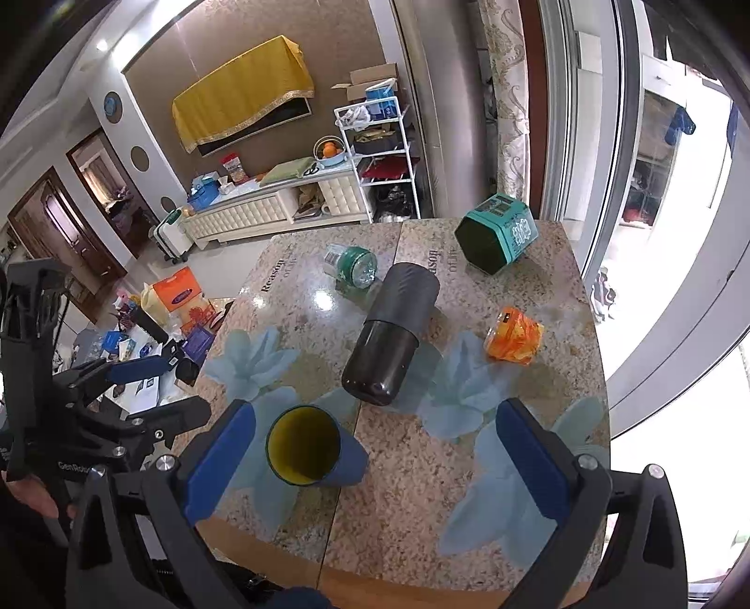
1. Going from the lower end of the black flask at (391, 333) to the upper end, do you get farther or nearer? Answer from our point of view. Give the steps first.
Ends: upper (419, 265); lower (363, 400)
Axis, lower to upper (right, down, forward): (0.38, -0.83, 0.40)
Result: Farther
